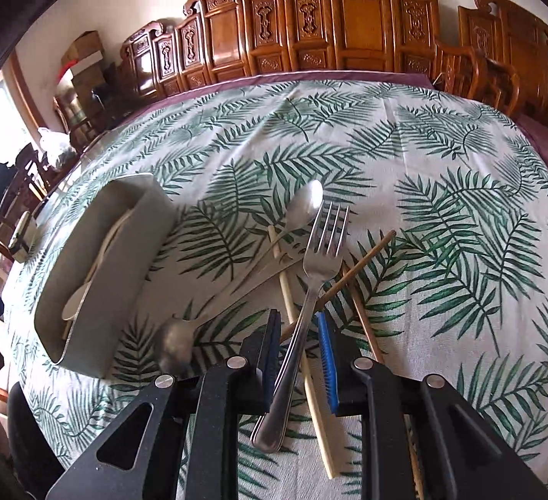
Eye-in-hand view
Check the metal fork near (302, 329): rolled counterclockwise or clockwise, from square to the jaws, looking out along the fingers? Clockwise
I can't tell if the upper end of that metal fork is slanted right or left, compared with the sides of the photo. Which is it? Right
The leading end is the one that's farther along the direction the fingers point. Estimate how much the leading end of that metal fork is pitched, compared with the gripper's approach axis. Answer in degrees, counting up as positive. 44
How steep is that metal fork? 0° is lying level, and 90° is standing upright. 2 deg
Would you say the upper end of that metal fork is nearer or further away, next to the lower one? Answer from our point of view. Further away
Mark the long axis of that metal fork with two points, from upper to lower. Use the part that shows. (336, 203) and (263, 452)
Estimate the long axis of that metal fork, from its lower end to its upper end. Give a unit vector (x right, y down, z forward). [0.33, -0.81, 0.49]
